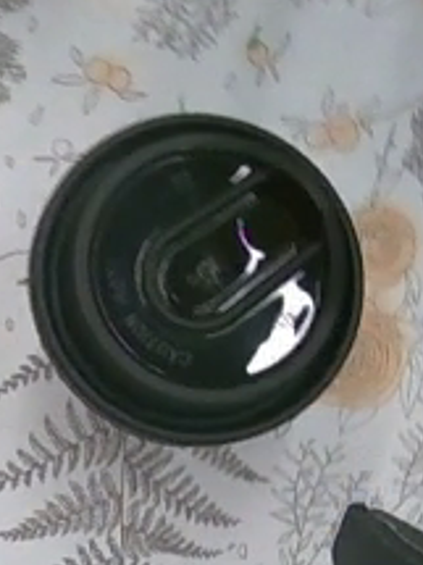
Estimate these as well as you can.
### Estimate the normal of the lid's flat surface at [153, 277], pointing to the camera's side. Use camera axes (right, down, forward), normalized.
(0.26, -0.20, -0.94)

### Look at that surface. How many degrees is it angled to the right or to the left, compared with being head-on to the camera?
Right by 12°.

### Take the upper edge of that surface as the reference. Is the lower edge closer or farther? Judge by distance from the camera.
Closer.

